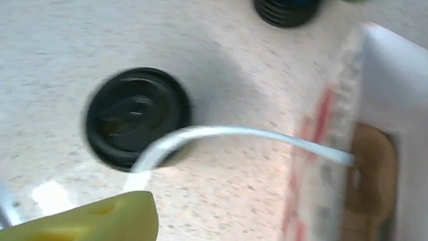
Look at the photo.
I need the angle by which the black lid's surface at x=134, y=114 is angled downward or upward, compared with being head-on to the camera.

upward by 14 degrees

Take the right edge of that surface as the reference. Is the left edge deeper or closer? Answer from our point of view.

deeper

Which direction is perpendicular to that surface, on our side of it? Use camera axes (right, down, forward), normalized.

(-0.13, -0.21, -0.97)

